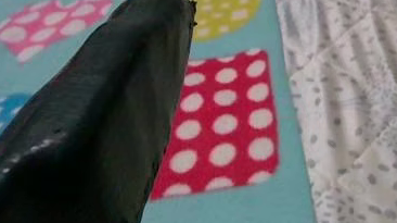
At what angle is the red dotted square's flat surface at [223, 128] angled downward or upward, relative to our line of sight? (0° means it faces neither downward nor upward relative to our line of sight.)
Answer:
44° upward
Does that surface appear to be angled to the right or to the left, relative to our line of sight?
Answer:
To the left
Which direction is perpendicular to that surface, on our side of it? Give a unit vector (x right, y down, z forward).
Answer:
x=-0.21, y=-0.71, z=-0.67
